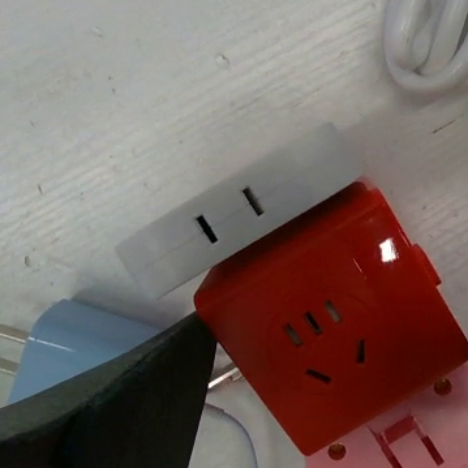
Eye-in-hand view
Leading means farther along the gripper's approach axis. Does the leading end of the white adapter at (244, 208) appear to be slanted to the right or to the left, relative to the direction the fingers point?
to the right
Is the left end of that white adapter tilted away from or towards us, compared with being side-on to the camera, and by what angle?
away from us by 10 deg
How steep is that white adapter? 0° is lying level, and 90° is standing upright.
1 deg
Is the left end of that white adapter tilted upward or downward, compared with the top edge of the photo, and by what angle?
downward by 31 deg
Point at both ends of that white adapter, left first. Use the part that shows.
(129, 277) and (350, 145)
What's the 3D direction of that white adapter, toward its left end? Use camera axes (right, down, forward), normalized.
[-0.83, 0.51, 0.21]
